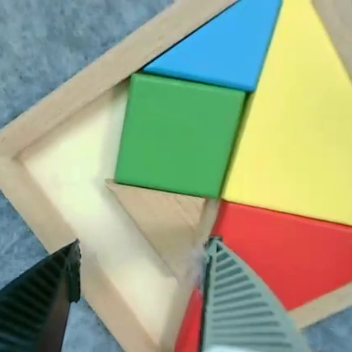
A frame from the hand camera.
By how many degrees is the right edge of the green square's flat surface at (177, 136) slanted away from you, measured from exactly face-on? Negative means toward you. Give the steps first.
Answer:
Normal (right, down, forward): x=0.10, y=0.23, z=-0.97
Result: 6
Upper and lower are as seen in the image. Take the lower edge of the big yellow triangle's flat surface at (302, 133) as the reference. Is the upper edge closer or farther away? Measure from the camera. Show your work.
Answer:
Normal (right, down, forward): x=0.12, y=0.23, z=-0.97
Result: closer
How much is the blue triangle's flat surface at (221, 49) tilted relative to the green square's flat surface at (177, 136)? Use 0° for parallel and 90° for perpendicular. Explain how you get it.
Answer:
Normal (right, down, forward): x=0.10, y=0.22, z=-0.97
Other normal: x=0.10, y=0.23, z=-0.97
Result: 1°
